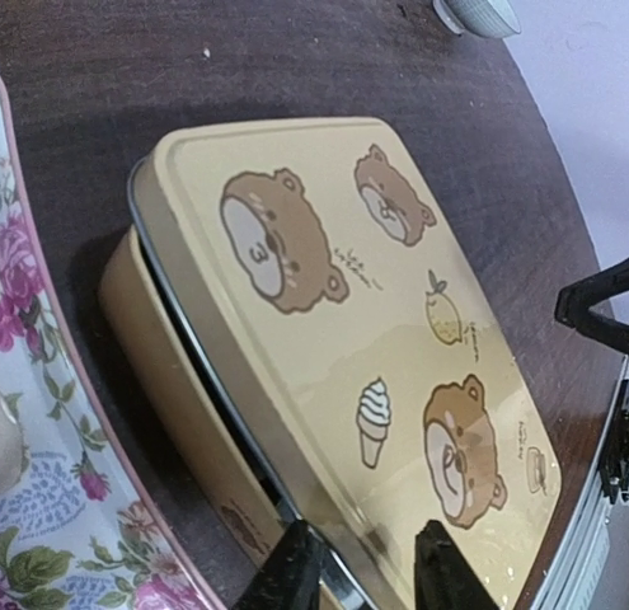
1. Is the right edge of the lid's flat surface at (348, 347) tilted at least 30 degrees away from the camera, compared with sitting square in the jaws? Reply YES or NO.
YES
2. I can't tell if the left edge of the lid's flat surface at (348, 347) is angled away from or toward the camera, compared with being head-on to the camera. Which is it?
toward
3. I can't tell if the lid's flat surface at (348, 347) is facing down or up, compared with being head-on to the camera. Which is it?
up
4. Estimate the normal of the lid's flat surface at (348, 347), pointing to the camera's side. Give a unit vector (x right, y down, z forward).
[0.63, -0.29, -0.72]
